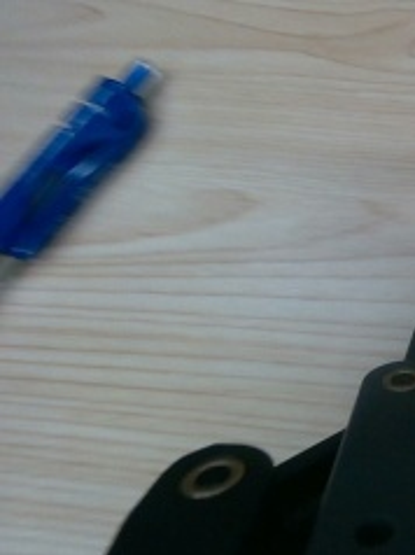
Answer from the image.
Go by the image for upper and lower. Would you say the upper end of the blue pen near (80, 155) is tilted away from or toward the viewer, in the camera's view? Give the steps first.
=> Ends: upper (148, 64); lower (5, 254)
Axis, lower to upper (right, down, forward): [0.46, -0.88, 0.09]
Result: Away.
